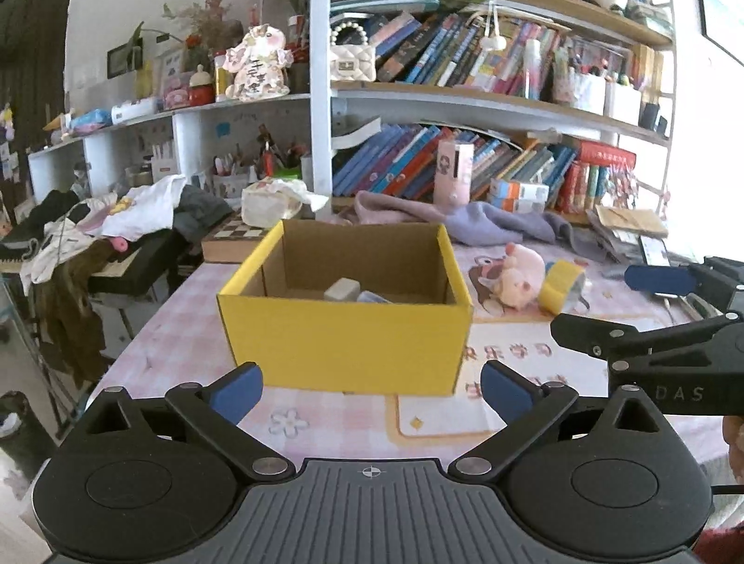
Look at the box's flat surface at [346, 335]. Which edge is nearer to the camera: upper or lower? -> the upper edge
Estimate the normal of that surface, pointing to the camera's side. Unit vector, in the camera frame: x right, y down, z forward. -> (-0.04, 0.50, -0.86)
